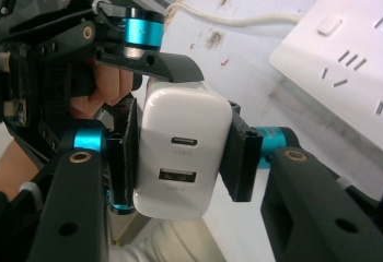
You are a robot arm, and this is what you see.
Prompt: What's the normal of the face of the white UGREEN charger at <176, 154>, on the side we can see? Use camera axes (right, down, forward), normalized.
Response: [0.10, 0.31, -0.95]

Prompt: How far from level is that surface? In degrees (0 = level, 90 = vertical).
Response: 66°

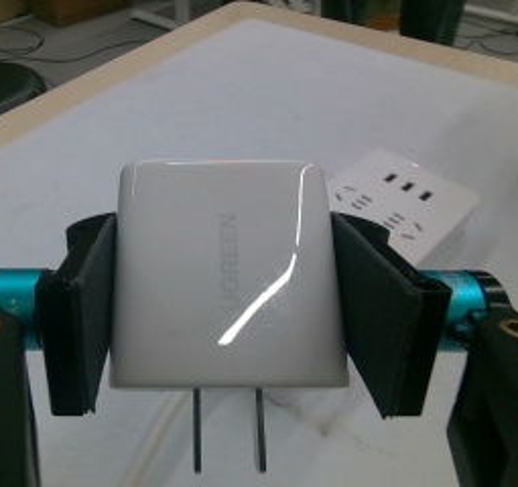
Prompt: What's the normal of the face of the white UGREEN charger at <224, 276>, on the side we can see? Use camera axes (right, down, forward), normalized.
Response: [0.13, -0.30, -0.95]

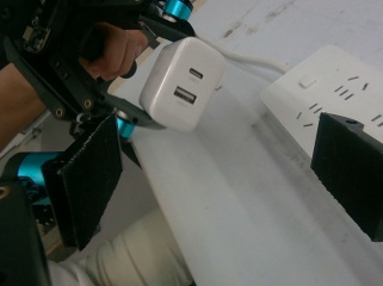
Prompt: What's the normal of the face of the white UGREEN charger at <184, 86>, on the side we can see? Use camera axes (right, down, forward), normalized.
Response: [0.31, 0.18, -0.93]

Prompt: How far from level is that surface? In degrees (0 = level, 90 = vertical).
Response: 68°

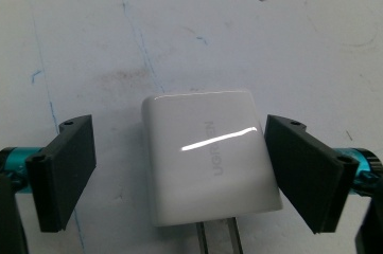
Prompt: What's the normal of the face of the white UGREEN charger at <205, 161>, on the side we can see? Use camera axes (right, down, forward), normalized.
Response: [0.21, -0.35, -0.91]

